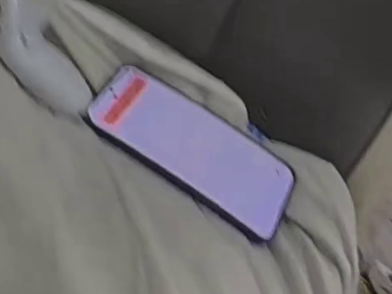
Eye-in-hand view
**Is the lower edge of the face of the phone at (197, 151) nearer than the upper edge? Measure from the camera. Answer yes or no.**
Yes

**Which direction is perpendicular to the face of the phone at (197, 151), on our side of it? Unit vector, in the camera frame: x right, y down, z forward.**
[0.37, -0.63, -0.68]

